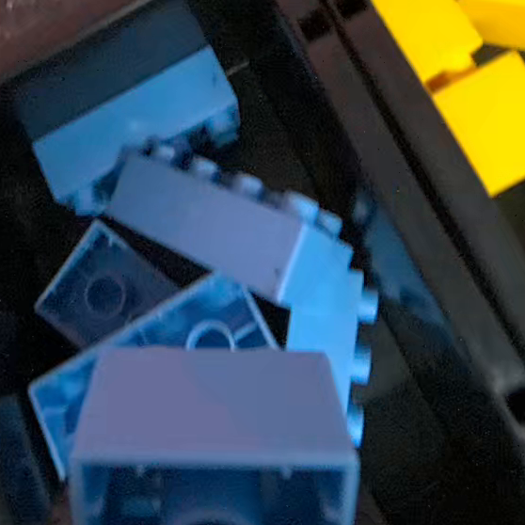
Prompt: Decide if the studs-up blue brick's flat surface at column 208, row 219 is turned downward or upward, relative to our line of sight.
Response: Up

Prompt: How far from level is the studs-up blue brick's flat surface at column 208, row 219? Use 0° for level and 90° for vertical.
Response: 30°

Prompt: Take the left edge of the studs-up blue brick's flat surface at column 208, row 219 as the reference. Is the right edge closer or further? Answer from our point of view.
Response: Closer

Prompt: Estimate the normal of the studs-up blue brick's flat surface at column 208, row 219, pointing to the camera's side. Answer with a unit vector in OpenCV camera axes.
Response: (-0.49, -0.12, -0.86)

